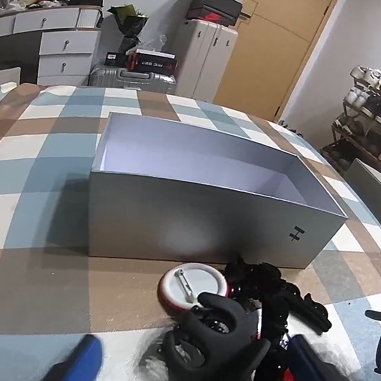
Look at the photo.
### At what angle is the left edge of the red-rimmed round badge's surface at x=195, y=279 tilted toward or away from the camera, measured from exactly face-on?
7° toward the camera.

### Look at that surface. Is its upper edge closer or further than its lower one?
Further.

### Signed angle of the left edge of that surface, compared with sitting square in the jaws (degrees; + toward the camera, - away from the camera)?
4

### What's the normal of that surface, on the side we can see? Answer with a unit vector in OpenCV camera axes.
(0.07, -0.88, -0.47)

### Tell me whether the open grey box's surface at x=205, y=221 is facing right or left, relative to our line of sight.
Right.

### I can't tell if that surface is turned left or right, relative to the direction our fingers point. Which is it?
Right.

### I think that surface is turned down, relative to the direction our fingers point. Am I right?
Yes.

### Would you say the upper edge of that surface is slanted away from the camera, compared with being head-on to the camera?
No.

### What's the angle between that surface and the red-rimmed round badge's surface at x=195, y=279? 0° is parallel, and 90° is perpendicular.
84°.

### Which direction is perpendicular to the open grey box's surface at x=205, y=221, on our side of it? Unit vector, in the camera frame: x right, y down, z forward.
(0.16, 0.58, -0.80)

